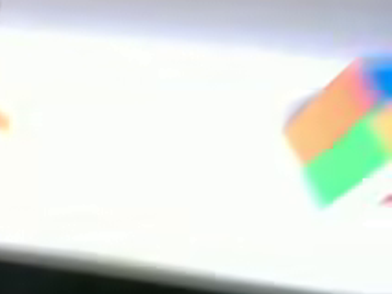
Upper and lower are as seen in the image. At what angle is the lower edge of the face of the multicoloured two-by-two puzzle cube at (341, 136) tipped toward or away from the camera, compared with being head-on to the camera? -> away from the camera by 9 degrees
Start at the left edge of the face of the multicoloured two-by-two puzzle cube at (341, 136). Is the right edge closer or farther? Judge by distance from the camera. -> closer
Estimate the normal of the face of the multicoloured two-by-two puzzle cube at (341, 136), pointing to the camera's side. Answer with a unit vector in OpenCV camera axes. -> x=-0.82, y=0.12, z=-0.55
